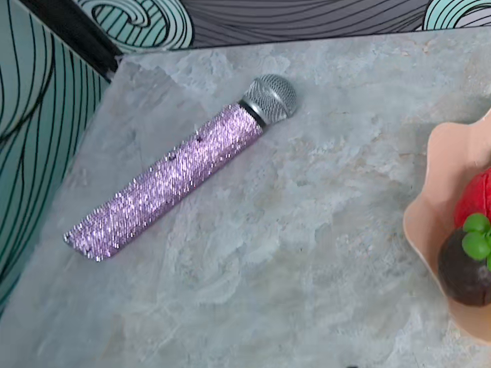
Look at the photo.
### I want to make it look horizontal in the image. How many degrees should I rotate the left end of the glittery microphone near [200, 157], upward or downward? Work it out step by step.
Ends: left [81, 253]; right [291, 85]
Result: turn it 39° up

